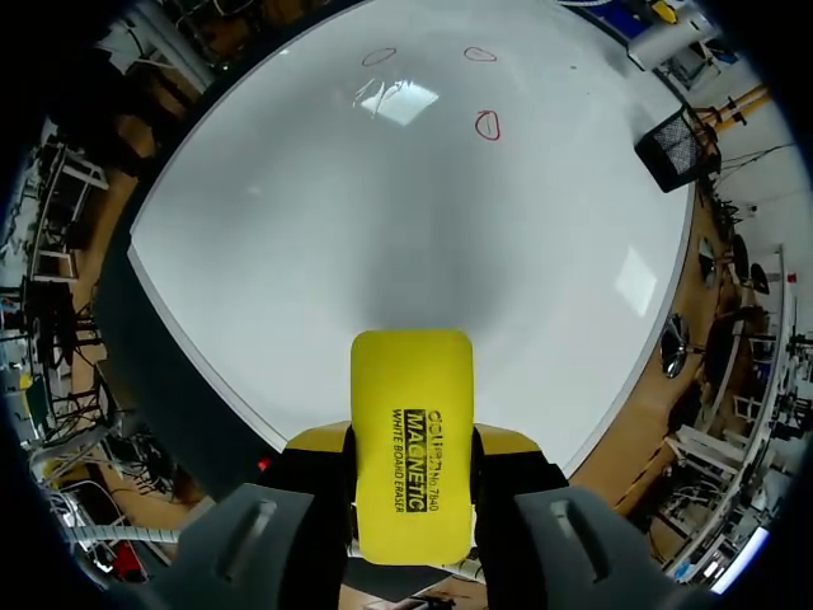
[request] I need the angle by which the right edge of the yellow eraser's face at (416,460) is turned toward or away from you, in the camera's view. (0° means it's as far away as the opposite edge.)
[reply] away from me by 2°
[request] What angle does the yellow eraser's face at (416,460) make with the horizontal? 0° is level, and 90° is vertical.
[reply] 15°
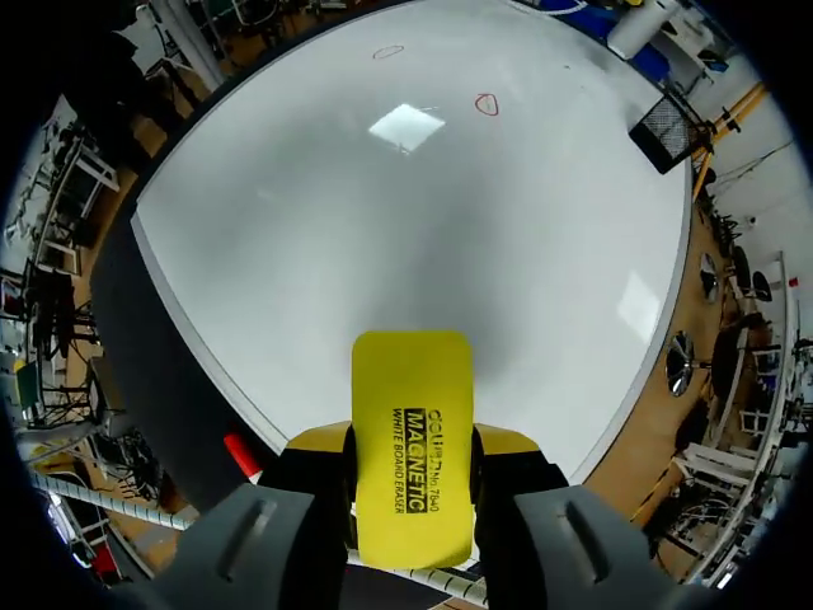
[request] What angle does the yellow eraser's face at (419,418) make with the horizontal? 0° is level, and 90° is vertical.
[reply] 16°
